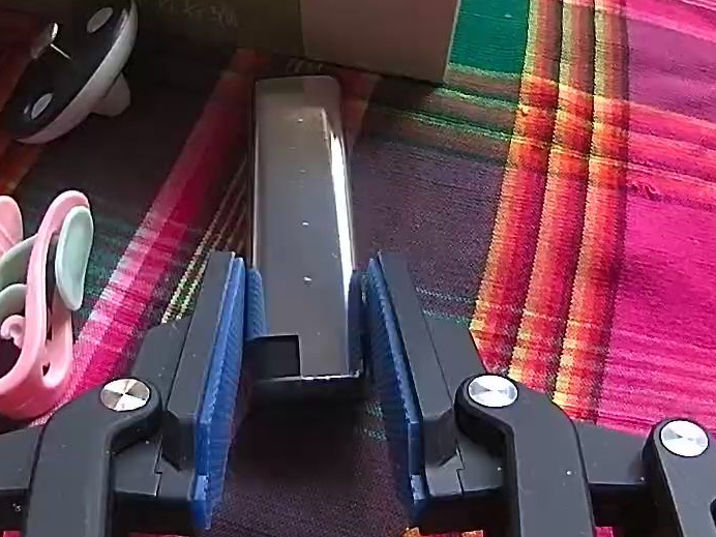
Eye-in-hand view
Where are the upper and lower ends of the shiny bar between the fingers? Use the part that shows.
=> (299, 75) and (309, 399)
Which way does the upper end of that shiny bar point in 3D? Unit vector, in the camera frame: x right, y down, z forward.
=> [-0.07, -0.89, 0.45]
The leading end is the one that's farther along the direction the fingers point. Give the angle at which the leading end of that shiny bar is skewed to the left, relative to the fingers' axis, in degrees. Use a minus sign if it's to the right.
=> 1
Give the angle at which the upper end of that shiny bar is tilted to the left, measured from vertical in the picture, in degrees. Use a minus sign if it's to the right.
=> 2
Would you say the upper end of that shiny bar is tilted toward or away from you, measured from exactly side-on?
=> away from me
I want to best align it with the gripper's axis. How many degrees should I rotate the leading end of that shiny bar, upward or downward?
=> turn it 34° downward
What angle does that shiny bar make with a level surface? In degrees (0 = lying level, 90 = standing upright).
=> 2°
